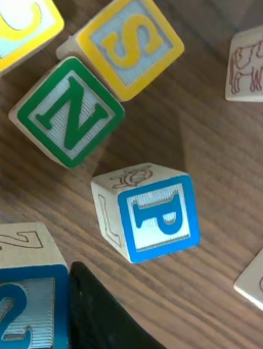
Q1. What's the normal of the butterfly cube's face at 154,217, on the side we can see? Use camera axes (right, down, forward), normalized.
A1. [0.41, 0.16, -0.90]

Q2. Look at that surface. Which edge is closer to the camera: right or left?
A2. Left.

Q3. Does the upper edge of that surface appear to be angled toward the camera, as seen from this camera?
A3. Yes.

